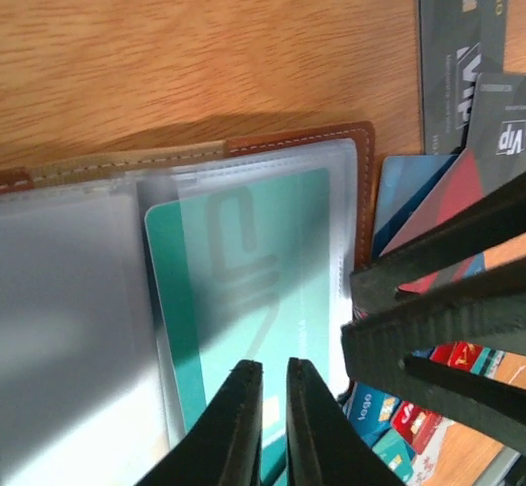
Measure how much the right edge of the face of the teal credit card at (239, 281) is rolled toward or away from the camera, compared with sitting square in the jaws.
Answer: 37 deg away from the camera
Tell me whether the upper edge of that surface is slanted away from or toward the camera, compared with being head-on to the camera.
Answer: toward the camera
